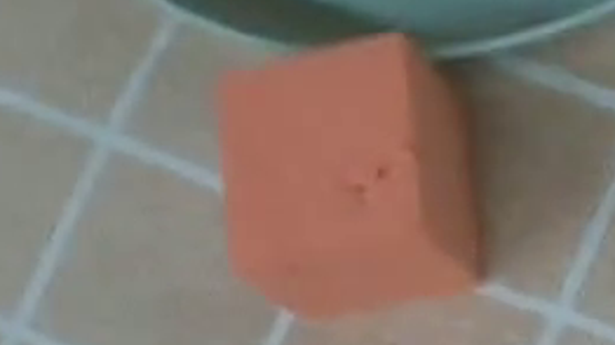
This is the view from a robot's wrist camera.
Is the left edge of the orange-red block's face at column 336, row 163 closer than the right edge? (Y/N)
N
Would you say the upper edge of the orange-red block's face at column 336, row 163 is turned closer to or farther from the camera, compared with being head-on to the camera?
farther from the camera
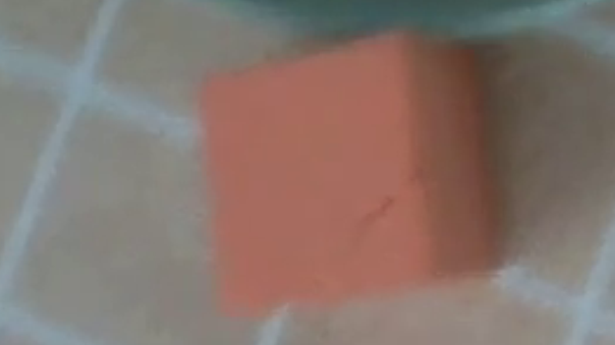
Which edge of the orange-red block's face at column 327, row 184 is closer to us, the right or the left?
the right edge
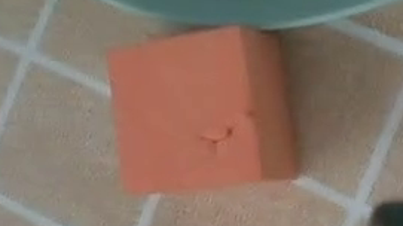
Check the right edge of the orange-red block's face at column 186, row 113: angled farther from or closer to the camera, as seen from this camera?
closer to the camera
